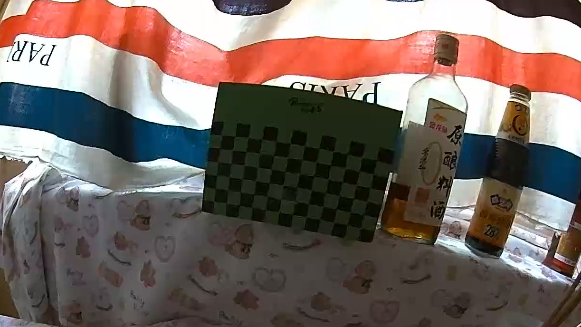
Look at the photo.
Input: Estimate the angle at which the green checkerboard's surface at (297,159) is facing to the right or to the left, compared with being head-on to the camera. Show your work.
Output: Normal (right, down, forward): x=-0.12, y=0.07, z=-0.99
Result: 5° left.
